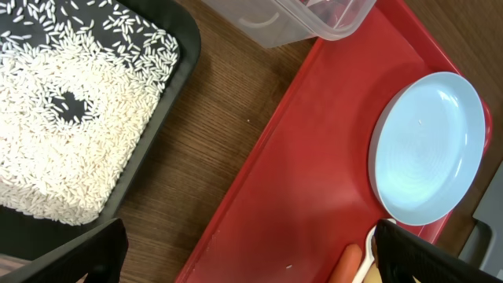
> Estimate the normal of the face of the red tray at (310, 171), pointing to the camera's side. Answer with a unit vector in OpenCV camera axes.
x=0.35, y=0.15, z=-0.92
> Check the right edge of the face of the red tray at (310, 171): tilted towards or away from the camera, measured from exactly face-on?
Away from the camera
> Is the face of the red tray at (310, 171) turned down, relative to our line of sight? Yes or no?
Yes
